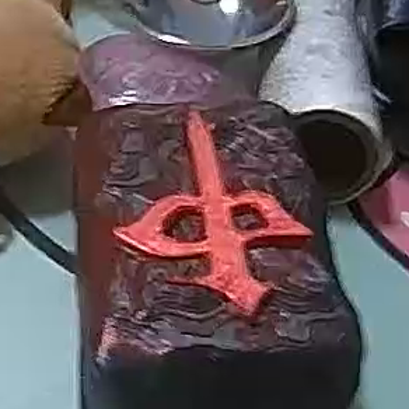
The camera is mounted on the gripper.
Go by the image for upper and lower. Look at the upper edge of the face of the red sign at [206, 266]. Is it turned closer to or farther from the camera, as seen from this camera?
farther
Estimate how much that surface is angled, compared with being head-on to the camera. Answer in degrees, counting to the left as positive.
-8
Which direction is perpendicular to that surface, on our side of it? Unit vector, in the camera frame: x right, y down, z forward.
[0.10, -0.70, -0.71]
